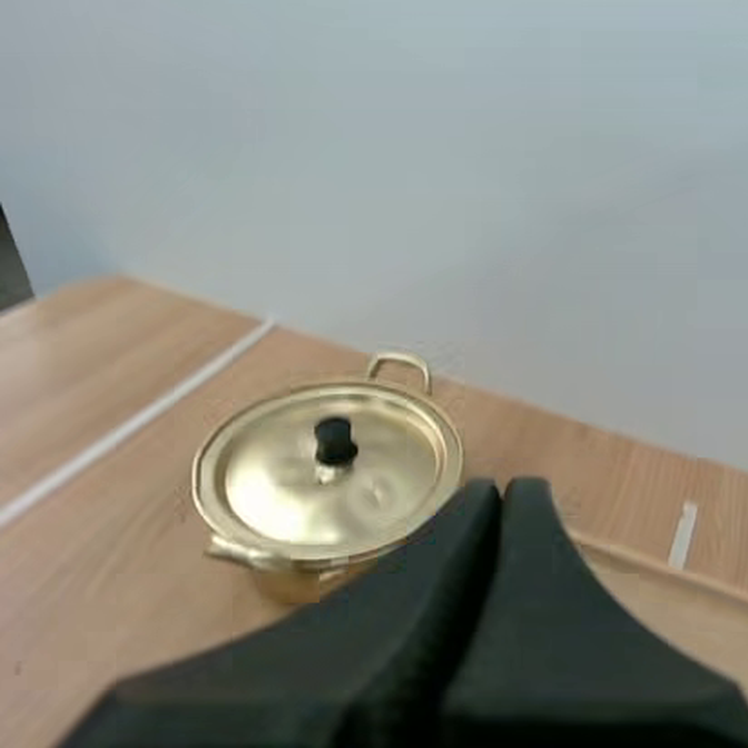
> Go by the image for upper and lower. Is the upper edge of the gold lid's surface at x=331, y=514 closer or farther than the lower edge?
farther
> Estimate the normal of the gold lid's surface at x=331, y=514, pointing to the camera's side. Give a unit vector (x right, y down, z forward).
[-0.01, -0.81, -0.58]
